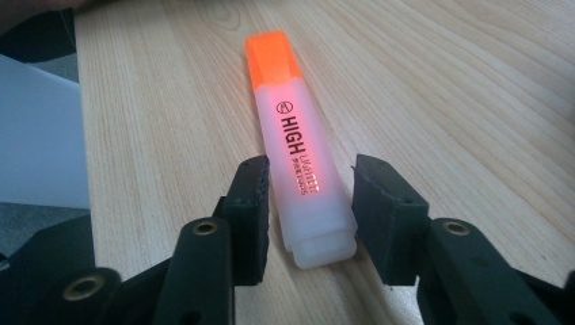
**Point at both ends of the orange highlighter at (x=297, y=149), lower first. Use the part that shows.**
(x=329, y=262) and (x=263, y=34)

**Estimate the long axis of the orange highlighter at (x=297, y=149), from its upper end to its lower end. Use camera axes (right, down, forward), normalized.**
(0.22, 0.83, -0.51)

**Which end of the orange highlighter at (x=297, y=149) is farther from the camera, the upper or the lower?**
The upper end

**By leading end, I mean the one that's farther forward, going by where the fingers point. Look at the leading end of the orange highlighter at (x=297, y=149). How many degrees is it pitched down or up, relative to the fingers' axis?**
40 degrees up

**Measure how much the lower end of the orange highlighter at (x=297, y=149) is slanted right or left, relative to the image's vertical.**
16 degrees right

